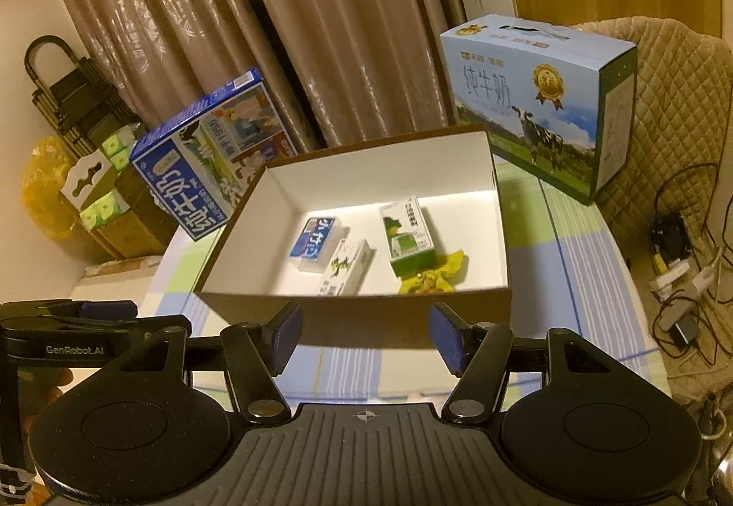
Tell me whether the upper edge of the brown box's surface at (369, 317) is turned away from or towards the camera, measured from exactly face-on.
towards
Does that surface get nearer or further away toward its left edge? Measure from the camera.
further away
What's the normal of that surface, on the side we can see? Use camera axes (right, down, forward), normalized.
(-0.17, 0.79, -0.59)
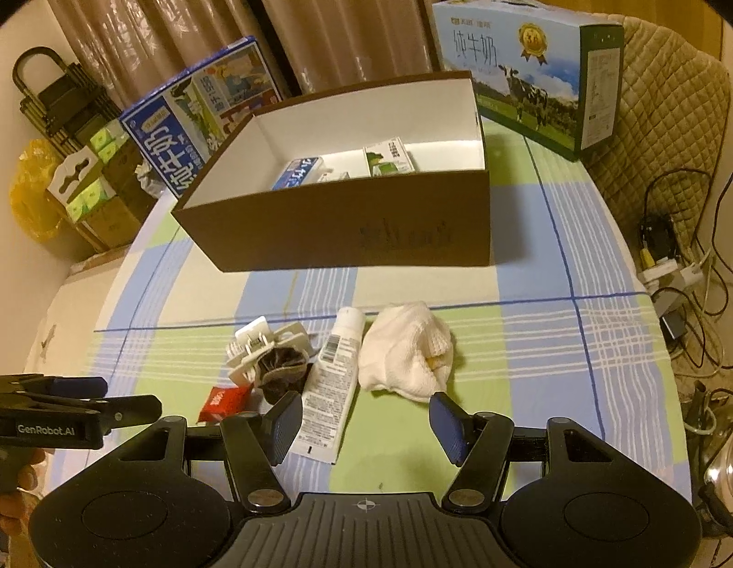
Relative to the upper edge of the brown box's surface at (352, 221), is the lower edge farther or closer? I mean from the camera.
farther
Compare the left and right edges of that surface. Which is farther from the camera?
left
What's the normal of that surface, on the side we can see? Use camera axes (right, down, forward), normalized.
(-0.18, 0.82, -0.54)
